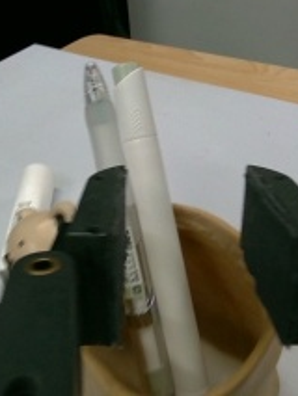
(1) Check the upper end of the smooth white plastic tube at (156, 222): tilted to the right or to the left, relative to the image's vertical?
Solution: left
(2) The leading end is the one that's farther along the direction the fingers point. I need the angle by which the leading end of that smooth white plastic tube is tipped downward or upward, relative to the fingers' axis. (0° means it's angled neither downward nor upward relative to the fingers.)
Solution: up by 68°
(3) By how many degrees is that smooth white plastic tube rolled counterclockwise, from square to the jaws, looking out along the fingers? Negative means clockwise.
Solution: 14
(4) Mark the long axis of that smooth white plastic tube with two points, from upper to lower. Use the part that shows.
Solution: (120, 64) and (195, 395)
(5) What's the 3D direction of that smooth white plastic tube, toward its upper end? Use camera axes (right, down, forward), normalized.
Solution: (-0.22, -0.98, 0.01)
